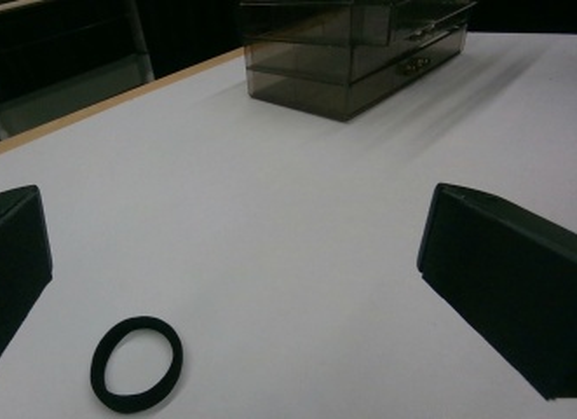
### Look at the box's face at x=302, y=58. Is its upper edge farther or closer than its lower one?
closer

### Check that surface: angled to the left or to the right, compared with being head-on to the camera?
to the left

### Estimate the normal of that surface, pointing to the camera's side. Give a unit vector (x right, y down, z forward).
(-0.64, 0.45, -0.61)

